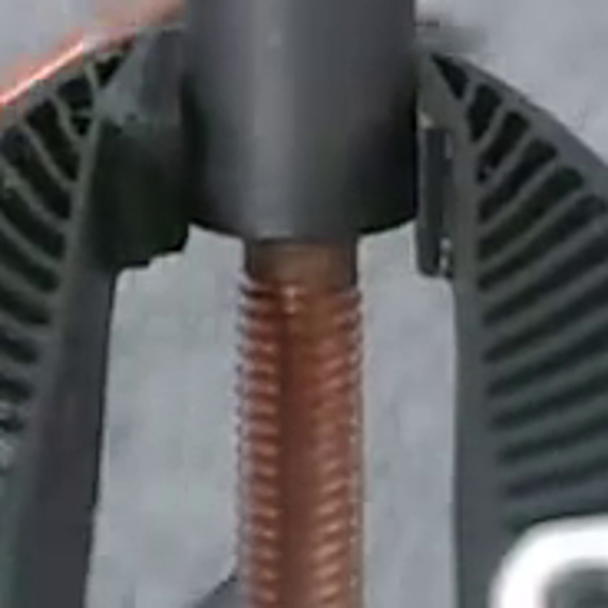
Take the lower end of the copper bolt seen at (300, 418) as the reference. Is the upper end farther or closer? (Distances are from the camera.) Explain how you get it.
Ends: upper (301, 245); lower (298, 607)
Axis, lower to upper (right, down, forward): x=0.00, y=-0.94, z=-0.34
Result: Closer
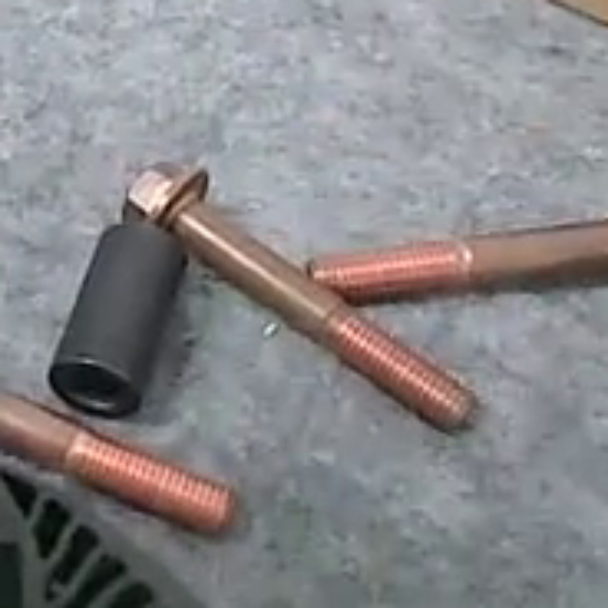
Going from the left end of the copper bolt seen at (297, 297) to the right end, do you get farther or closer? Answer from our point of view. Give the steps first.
Ends: right (468, 424); left (135, 177)
Axis, left to right (right, down, forward): x=0.78, y=0.60, z=-0.19
Result: Closer
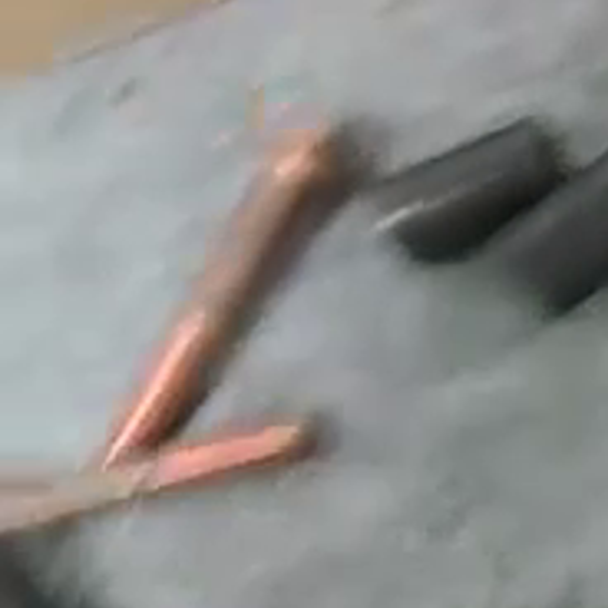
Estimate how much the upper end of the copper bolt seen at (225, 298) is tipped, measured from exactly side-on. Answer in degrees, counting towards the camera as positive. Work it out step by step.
Ends: upper (327, 132); lower (120, 471)
Axis, lower to upper (right, down, forward): x=0.49, y=-0.87, z=0.05
Result: -2
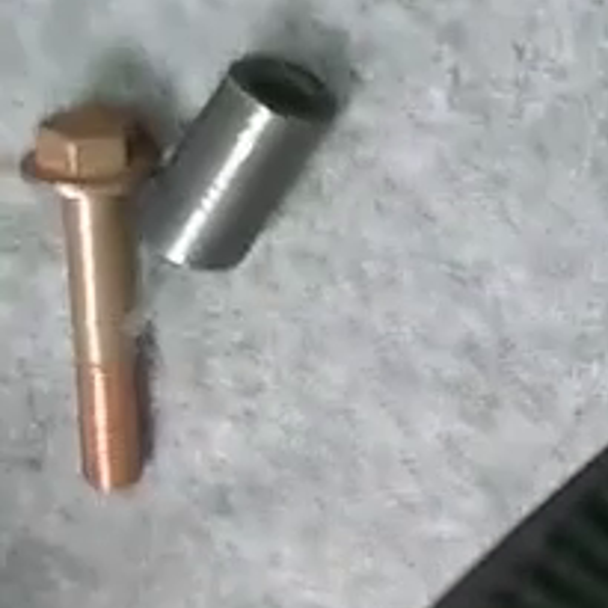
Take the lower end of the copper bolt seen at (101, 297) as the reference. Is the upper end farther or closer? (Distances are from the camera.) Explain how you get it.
Ends: upper (88, 105); lower (116, 490)
Axis, lower to upper (right, down, forward): x=-0.01, y=-0.83, z=-0.56
Result: Closer
